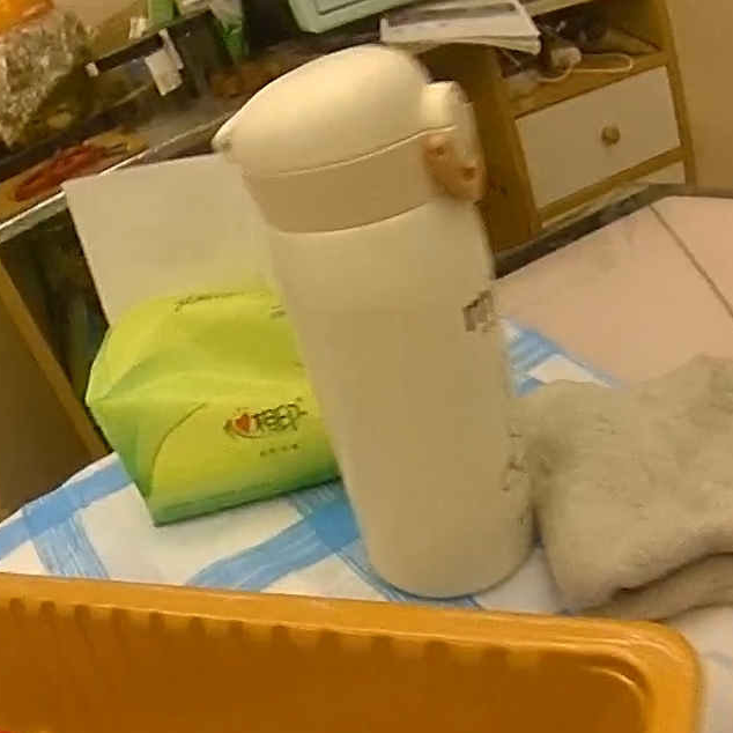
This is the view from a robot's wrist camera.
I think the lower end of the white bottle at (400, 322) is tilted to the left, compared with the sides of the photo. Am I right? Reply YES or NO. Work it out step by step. Ends: lower (466, 593); upper (312, 59)
Result: NO
